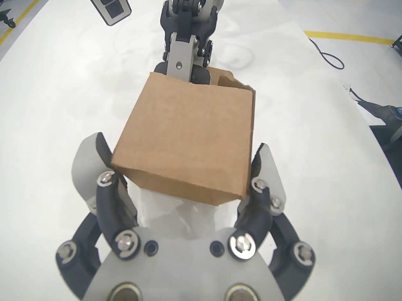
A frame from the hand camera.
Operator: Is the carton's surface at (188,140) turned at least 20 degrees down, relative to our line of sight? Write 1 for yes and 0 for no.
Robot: 0
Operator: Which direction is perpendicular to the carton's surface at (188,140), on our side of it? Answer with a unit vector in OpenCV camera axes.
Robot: (0.11, -0.42, -0.90)
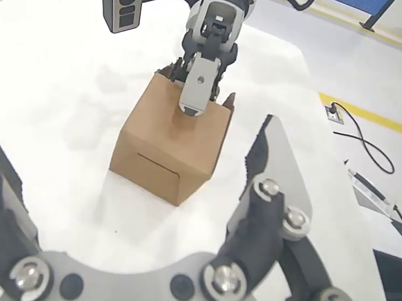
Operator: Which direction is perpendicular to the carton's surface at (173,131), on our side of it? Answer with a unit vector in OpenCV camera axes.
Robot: (0.36, -0.47, -0.80)
